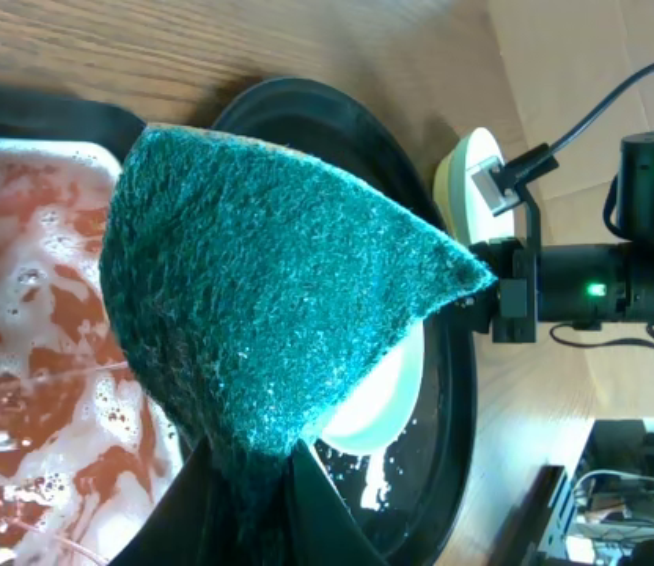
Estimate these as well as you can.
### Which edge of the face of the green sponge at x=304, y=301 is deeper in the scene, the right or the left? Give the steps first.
Normal (right, down, forward): [0.33, -0.18, -0.93]
Result: the right edge

